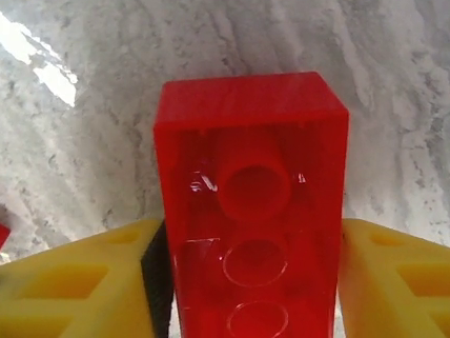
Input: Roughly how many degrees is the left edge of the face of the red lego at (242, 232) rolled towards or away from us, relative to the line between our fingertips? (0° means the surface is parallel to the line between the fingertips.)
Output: 5 degrees towards
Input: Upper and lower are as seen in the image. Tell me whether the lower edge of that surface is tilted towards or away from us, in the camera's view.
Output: away
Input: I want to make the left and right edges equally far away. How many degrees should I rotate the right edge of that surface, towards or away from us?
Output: turn it 5 degrees towards us
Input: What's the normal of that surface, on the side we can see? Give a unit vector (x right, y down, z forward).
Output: [0.03, 0.51, -0.86]
